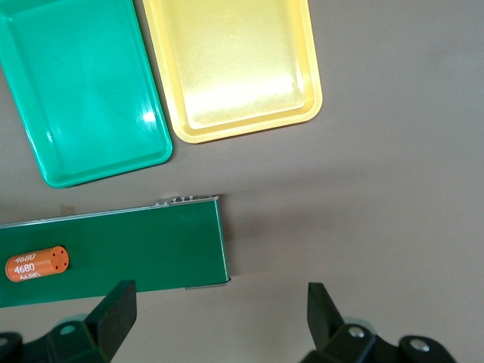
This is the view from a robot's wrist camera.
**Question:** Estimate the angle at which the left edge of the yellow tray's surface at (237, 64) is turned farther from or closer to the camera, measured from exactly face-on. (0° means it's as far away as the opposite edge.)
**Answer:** farther by 3 degrees

